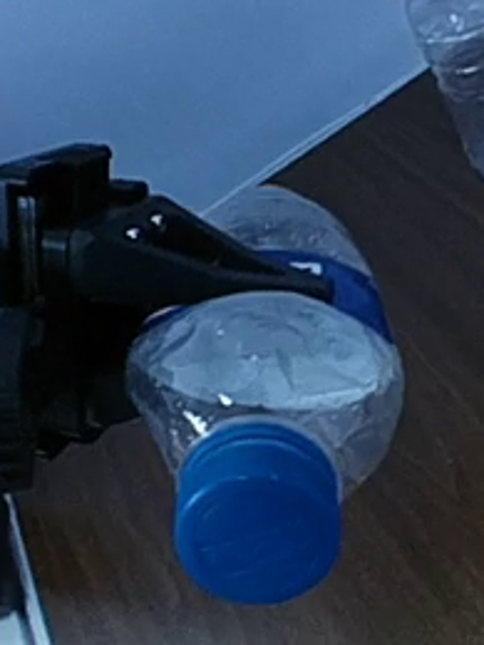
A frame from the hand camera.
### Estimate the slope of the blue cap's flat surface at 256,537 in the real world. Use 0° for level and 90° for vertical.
56 deg

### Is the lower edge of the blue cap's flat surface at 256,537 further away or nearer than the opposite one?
further away

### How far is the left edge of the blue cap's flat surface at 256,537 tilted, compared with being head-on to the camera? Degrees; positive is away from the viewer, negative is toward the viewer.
0

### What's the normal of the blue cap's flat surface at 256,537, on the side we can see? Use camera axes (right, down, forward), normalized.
x=-0.03, y=0.25, z=-0.97

